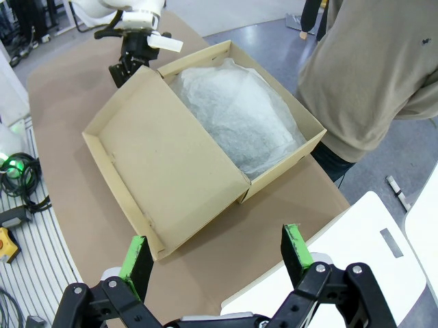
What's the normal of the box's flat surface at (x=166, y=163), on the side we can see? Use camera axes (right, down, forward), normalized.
[-0.43, -0.06, -0.90]
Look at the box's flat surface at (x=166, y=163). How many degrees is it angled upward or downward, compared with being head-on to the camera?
4° upward.
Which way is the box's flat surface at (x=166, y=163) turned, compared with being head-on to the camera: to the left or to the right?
To the left.
